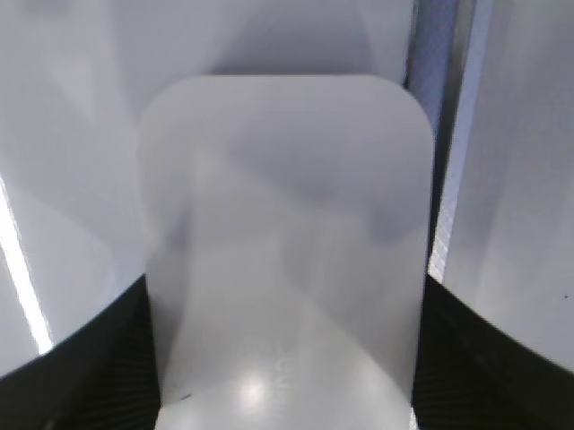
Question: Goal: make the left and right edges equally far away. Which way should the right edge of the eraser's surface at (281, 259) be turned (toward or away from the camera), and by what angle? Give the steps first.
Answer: Normal (right, down, forward): x=0.00, y=0.21, z=-0.98
Result: Turn it 1 deg away from the camera.

